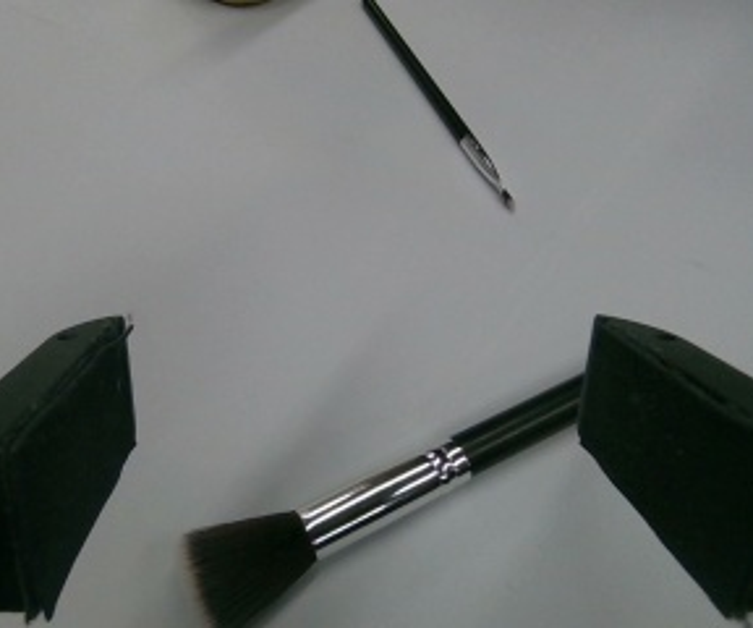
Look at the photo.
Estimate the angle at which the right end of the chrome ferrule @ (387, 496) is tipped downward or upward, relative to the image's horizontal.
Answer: 26 degrees up.
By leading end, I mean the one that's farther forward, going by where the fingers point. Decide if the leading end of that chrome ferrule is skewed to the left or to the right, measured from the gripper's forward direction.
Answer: Right.
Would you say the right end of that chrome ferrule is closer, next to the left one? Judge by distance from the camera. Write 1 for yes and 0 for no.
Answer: 0
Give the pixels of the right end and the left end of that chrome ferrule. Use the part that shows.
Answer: (466, 457) and (307, 535)
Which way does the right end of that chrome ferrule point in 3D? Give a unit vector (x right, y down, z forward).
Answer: (0.87, -0.35, 0.36)
